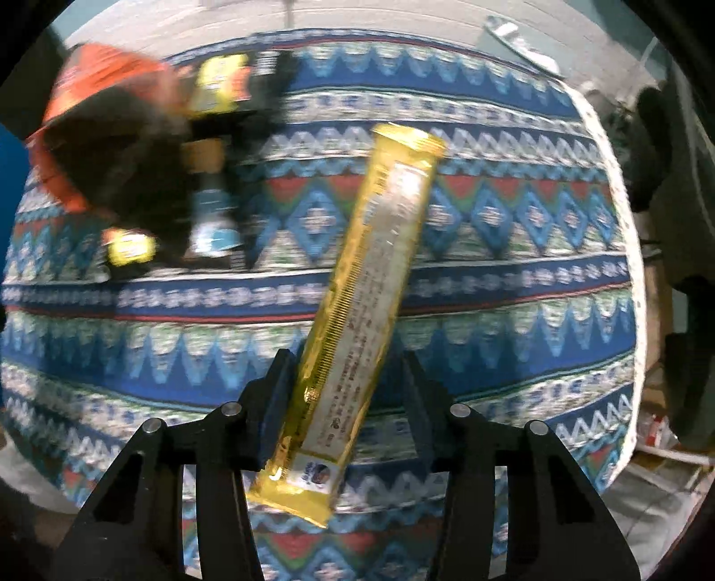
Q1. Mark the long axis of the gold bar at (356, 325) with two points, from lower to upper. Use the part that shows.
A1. (292, 518) and (412, 127)

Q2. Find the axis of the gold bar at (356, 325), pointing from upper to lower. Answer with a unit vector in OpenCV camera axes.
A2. [-0.29, 0.94, -0.18]

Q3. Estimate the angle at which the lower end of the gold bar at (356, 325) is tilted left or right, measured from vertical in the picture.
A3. 17 degrees left

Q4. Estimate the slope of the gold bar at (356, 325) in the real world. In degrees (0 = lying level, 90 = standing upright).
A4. 3 degrees

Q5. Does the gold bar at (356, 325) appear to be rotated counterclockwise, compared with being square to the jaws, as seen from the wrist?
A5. no

